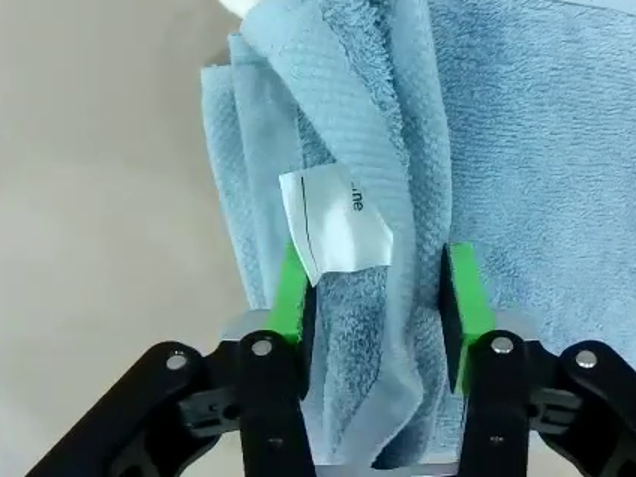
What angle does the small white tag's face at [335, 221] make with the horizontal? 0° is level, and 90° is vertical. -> 16°.
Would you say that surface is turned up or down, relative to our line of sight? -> Down.
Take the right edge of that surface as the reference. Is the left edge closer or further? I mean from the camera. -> Further.
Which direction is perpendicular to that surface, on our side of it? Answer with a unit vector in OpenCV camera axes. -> x=-0.25, y=0.25, z=-0.94
